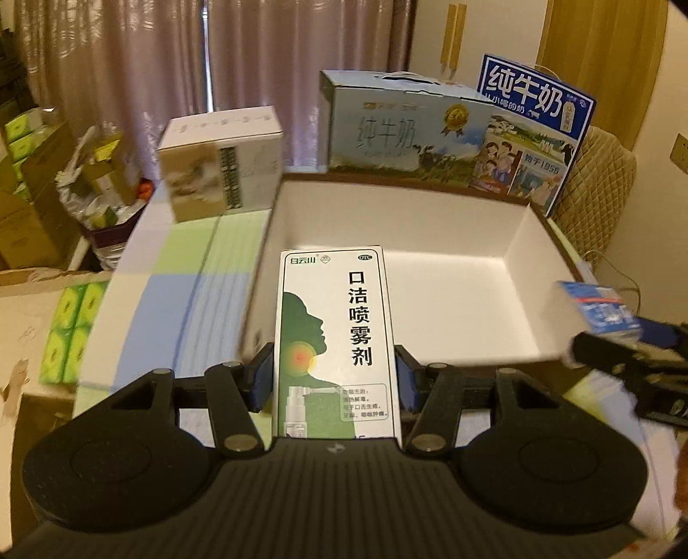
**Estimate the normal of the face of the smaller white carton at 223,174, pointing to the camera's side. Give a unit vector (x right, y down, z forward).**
[0.29, 0.73, -0.62]

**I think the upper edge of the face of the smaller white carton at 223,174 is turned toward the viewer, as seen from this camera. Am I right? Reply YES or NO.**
YES

